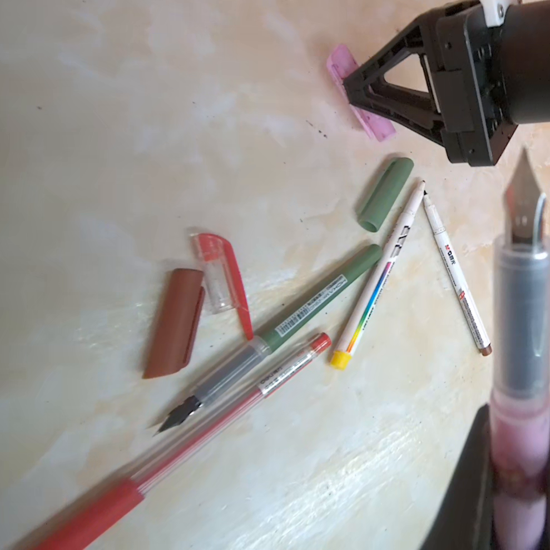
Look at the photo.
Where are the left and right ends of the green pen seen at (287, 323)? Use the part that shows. (157, 430) and (379, 246)
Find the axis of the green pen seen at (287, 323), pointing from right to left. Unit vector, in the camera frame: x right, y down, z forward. x=-0.76, y=0.58, z=-0.29
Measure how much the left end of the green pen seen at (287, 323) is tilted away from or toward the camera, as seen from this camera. 15 deg toward
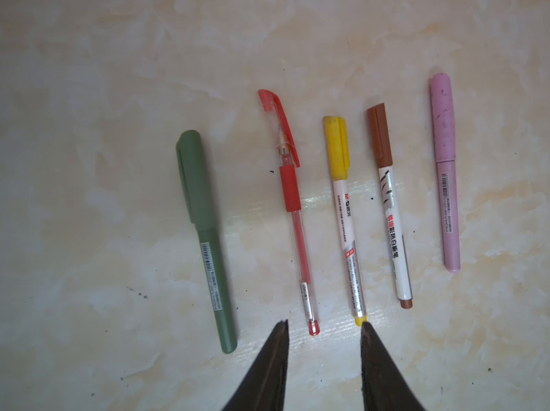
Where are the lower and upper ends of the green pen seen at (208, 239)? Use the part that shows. (231, 352) and (186, 130)
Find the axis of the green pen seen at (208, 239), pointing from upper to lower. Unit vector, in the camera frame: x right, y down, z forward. x=0.18, y=0.98, z=0.08
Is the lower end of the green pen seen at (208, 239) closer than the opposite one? no
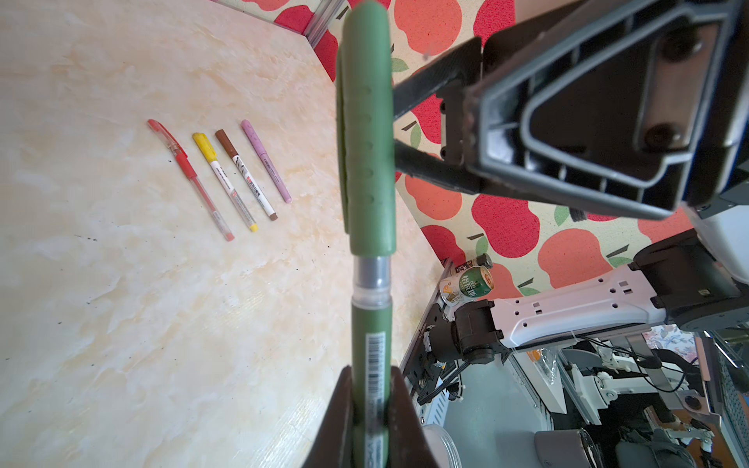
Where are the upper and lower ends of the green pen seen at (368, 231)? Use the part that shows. (360, 0) and (377, 467)
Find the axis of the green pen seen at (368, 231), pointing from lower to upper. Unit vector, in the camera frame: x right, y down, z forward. x=-0.03, y=-0.99, z=-0.15
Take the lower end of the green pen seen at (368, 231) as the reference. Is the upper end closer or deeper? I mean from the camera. closer
